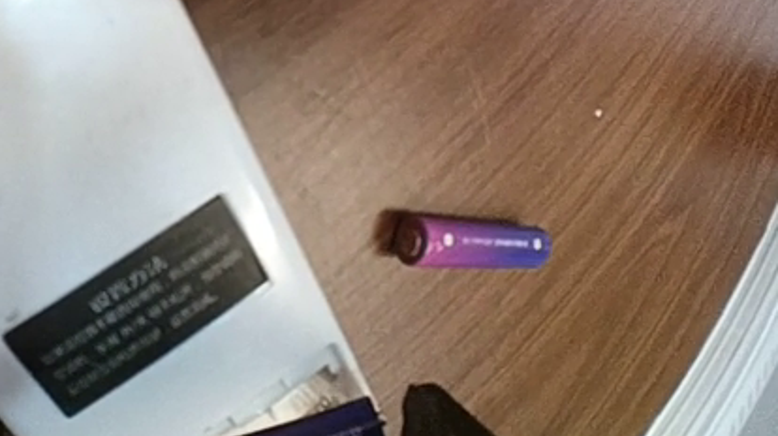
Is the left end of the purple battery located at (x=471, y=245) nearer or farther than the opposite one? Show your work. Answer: Ends: left (x=393, y=238); right (x=550, y=250)
Axis, right to left (right, down, forward): x=-0.78, y=-0.09, z=-0.62
Result: nearer
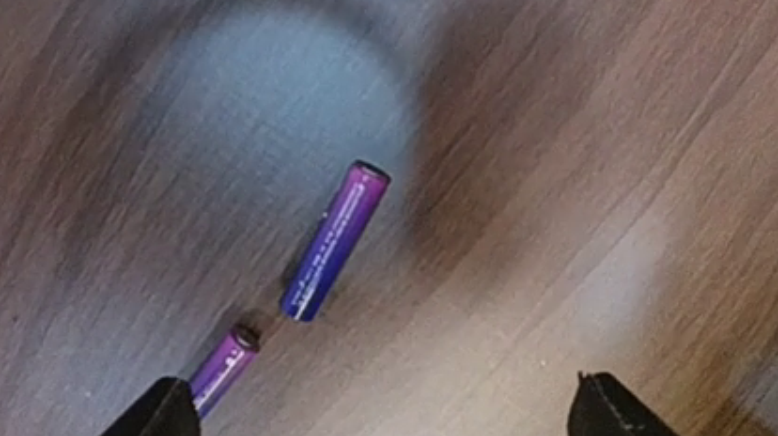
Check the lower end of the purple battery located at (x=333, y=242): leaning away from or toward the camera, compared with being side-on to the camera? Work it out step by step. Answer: Ends: lower (x=291, y=317); upper (x=374, y=166)
Axis, upper to lower (right, down, forward): x=-0.47, y=0.87, z=0.16
Result: away
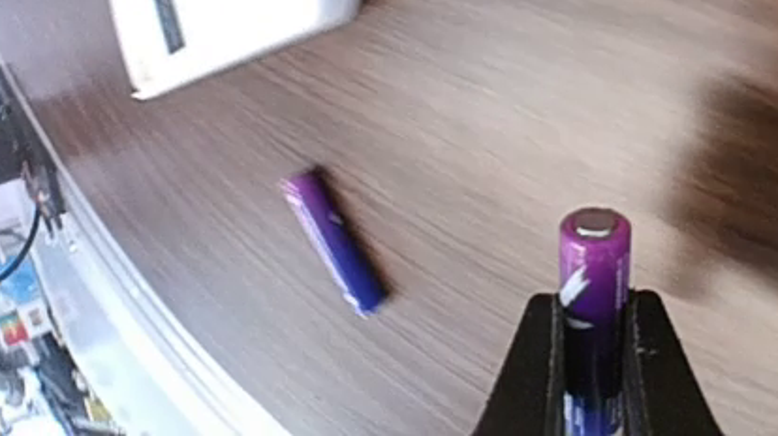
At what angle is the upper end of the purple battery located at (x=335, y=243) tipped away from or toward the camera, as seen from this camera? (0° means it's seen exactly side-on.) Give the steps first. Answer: Ends: upper (x=295, y=175); lower (x=377, y=308)
Axis, lower to upper (right, down, forward): x=-0.52, y=-0.85, z=-0.08
Result: toward by 4°
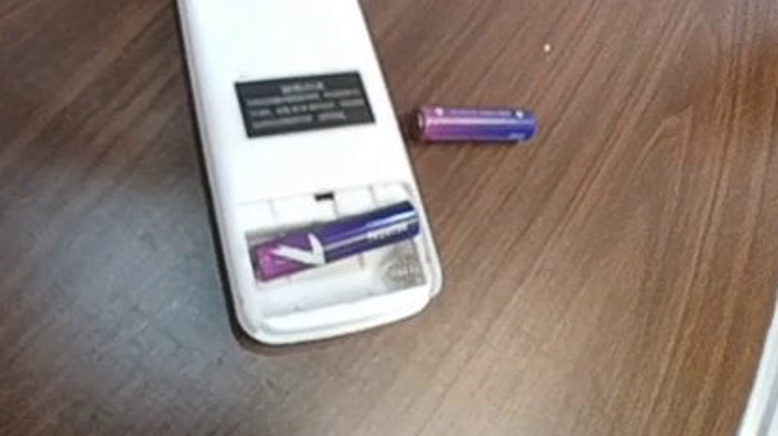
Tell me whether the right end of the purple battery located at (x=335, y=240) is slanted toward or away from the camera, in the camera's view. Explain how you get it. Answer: Ends: right (x=417, y=216); left (x=252, y=264)
Axis, left to right (right, down, forward): x=0.88, y=-0.26, z=0.40
Result: away
